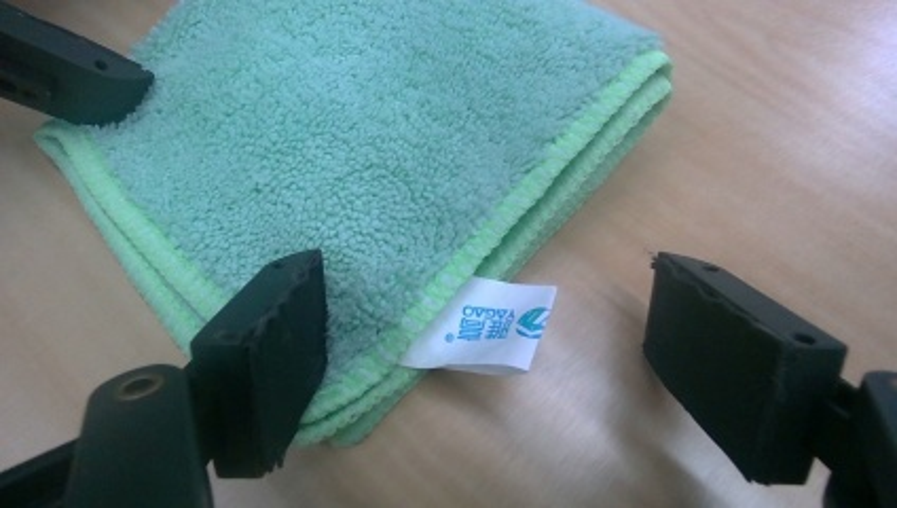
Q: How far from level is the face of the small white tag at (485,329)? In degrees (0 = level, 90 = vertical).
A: 11 degrees
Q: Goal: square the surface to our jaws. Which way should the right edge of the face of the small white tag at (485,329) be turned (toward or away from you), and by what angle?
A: turn it away from me by 1 degree
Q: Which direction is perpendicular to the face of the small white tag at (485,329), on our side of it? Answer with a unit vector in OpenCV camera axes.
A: (0.00, -0.26, -0.96)
